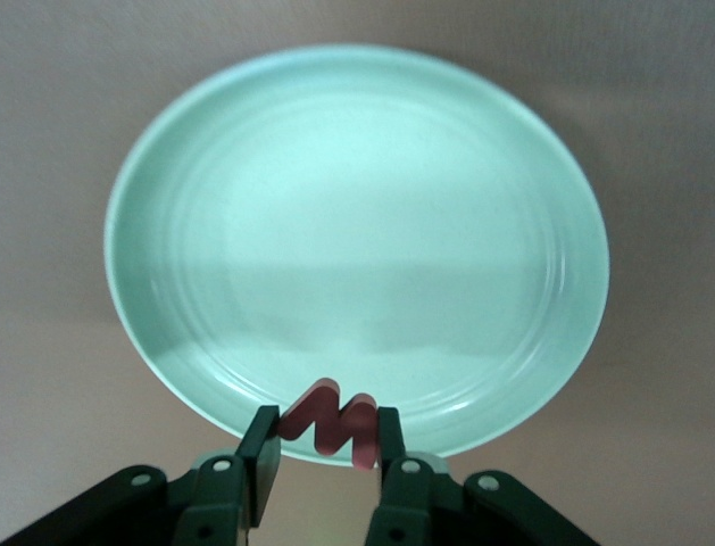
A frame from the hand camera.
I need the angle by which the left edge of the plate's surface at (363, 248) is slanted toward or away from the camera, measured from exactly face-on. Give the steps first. Normal (right, down, forward): [-0.06, 0.51, -0.86]
Result: 3° away
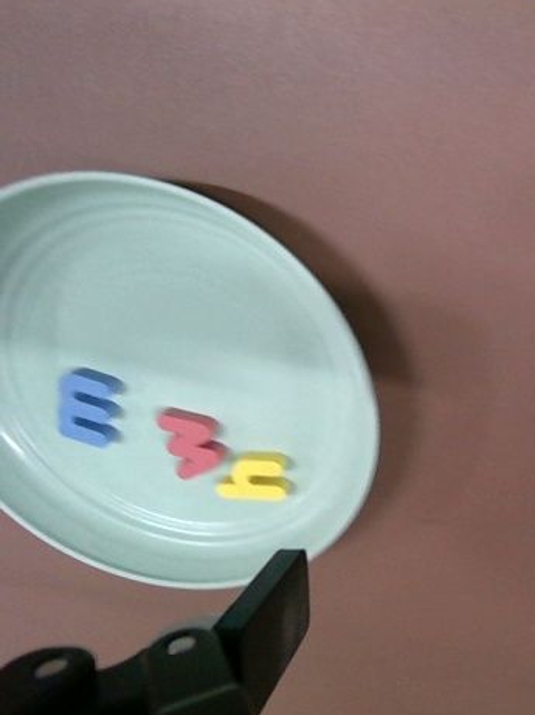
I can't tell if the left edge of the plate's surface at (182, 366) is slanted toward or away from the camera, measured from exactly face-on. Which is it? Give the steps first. Normal (right, down, forward): [-0.36, 0.36, -0.86]
Result: Away
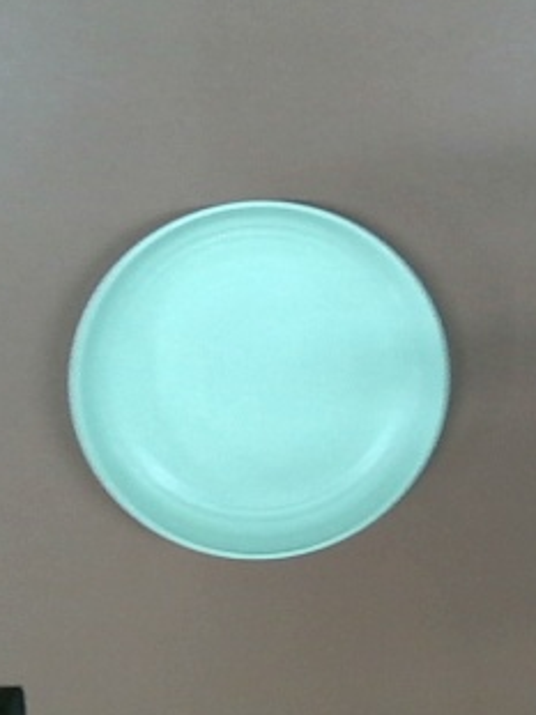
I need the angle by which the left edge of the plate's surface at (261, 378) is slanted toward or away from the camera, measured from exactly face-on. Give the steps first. Normal (right, down, forward): [0.06, 0.24, -0.97]
Result: 3° toward
